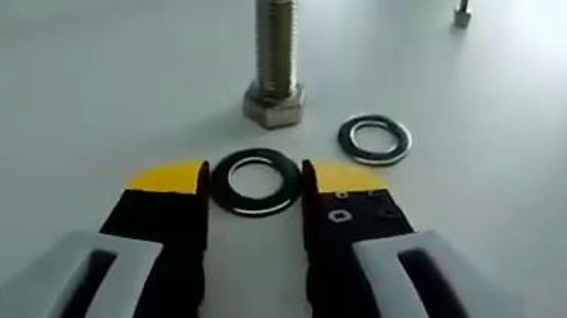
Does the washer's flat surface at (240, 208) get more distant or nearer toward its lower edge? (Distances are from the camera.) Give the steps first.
Normal (right, down, forward): [0.07, -0.65, -0.76]
Result: Nearer
